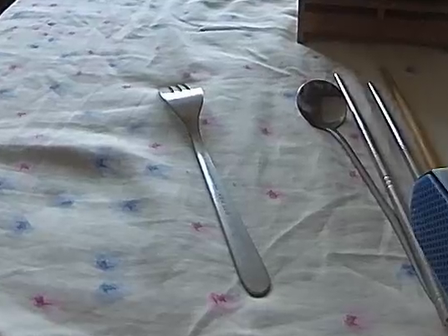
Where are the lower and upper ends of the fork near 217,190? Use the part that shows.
259,297 and 175,82

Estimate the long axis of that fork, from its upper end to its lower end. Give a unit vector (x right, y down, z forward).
[0.28, 0.66, -0.70]

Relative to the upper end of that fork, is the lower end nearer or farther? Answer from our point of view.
Nearer

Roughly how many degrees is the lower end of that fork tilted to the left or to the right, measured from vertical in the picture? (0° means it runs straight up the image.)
To the right by 21 degrees

